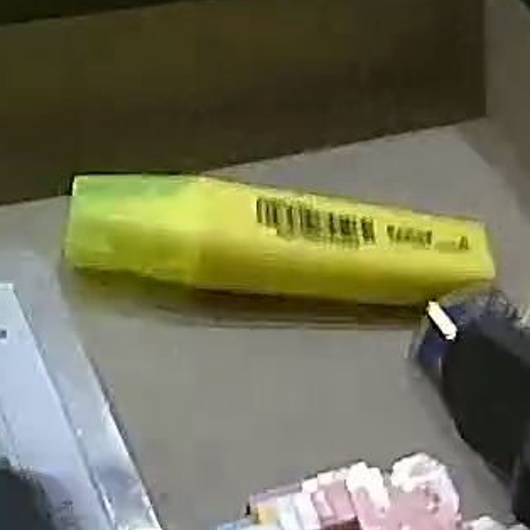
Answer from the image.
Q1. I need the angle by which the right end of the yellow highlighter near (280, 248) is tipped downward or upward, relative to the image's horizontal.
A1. downward by 7 degrees

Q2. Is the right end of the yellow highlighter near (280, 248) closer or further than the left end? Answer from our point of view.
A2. further

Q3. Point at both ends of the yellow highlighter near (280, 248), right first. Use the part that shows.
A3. (495, 273) and (62, 221)

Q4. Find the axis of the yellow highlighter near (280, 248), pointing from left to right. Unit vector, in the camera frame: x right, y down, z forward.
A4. x=0.97, y=0.13, z=0.19

